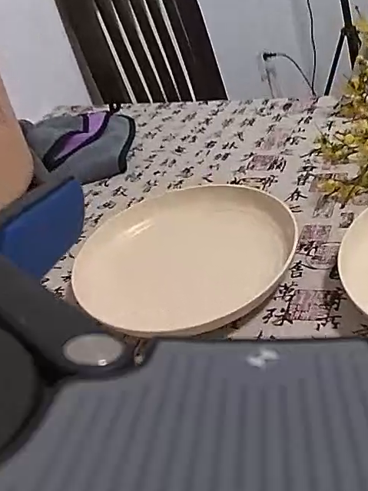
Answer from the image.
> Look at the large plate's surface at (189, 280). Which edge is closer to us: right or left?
right
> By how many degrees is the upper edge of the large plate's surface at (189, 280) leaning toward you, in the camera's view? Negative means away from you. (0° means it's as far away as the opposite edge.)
-49
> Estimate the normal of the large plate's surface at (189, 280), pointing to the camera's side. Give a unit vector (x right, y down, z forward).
(-0.25, -0.77, -0.58)
